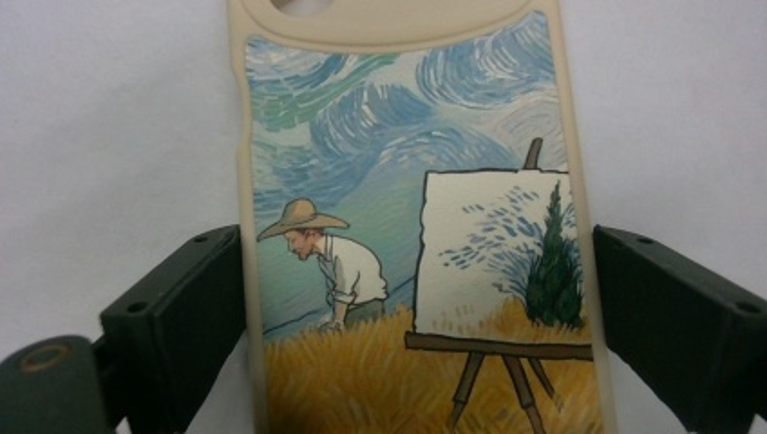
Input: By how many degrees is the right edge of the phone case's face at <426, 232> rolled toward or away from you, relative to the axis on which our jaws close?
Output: 1° away from me.
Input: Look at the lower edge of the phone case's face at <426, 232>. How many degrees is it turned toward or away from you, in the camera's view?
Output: 4° toward me.
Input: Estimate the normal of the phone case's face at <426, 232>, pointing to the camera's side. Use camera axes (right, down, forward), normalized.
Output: x=0.01, y=-0.11, z=-0.99
